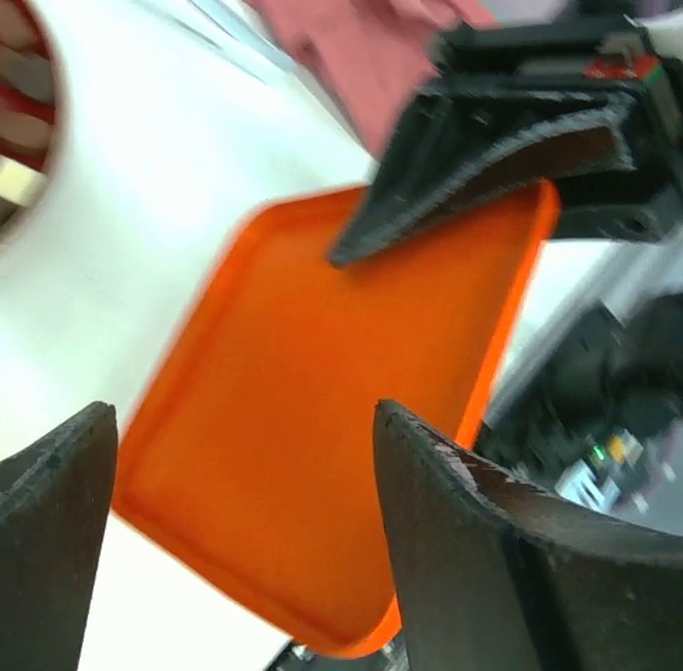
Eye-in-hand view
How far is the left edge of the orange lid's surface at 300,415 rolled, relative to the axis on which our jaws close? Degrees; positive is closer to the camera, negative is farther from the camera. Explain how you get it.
Normal (right, down, forward): (-0.52, -0.51, -0.69)
Line between the fingertips: (0.99, -0.01, 0.15)
Result: -38
